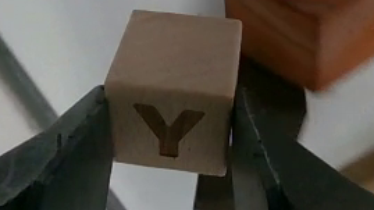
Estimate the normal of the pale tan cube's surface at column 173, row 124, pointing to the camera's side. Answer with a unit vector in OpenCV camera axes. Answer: (-0.15, 0.68, -0.72)
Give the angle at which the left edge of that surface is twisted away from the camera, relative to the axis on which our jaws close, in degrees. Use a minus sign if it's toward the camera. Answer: 7
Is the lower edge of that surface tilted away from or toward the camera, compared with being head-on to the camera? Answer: Away.
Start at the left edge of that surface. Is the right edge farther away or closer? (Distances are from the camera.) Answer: Closer.
